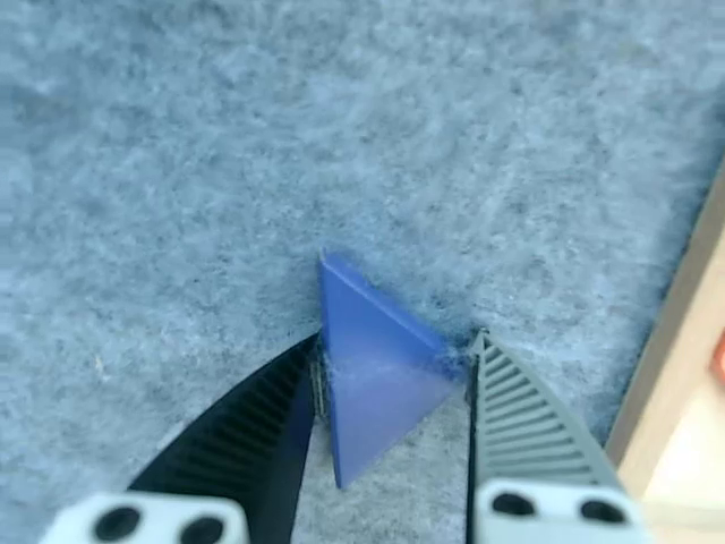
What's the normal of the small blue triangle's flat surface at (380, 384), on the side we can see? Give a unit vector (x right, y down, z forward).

x=0.05, y=0.42, z=-0.91

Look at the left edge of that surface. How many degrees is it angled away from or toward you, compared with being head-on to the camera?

toward by 6 degrees

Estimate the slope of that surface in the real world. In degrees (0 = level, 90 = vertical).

4 degrees

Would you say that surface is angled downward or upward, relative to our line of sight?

down

